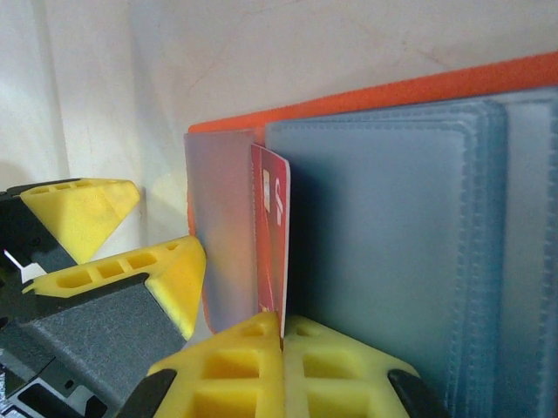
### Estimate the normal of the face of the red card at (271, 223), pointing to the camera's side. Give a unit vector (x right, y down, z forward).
[-0.97, 0.06, -0.23]

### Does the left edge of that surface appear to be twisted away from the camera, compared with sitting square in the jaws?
yes

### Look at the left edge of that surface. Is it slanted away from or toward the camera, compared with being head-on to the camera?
away

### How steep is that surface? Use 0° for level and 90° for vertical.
25°

